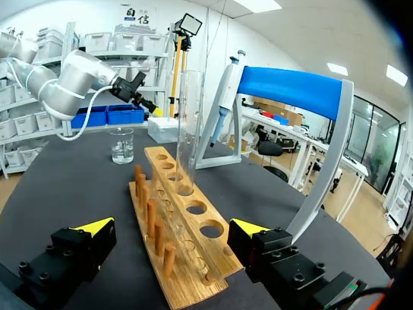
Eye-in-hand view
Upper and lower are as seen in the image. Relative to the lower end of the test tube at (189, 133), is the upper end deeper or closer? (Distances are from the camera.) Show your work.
Ends: upper (192, 70); lower (183, 195)
Axis, lower to upper (right, down, forward): (0.12, -0.92, -0.38)
Result: closer
